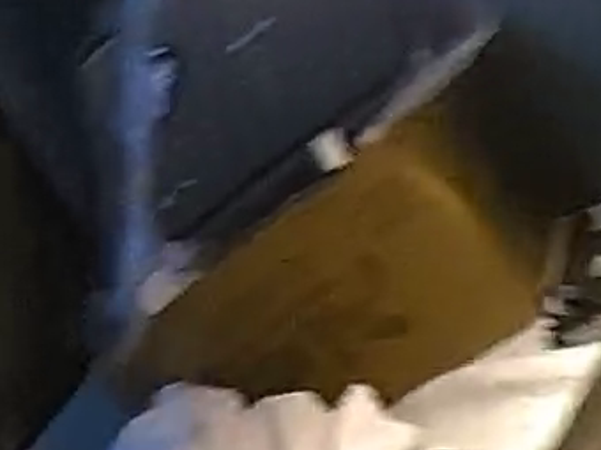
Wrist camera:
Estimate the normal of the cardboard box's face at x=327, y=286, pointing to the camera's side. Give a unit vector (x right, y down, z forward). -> (-0.29, 0.43, -0.85)
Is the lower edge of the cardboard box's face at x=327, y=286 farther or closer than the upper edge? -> Farther
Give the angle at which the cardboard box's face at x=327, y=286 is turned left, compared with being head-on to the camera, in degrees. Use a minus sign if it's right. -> 17
